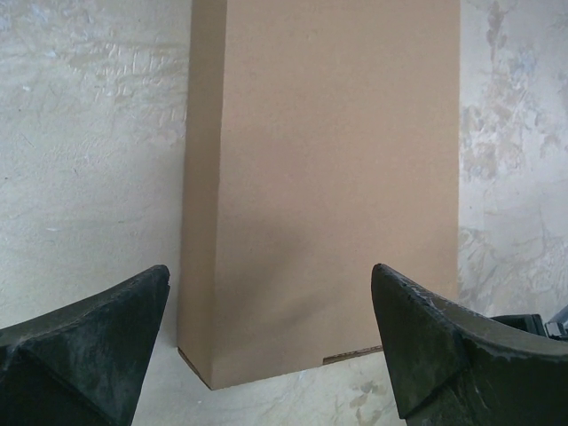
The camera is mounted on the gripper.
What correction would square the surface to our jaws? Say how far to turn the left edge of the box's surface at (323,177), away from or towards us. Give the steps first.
Normal (right, down, forward): [0.50, -0.02, -0.87]
Line between the fingertips: [1.00, 0.00, 0.00]
Result: turn it 30 degrees away from us

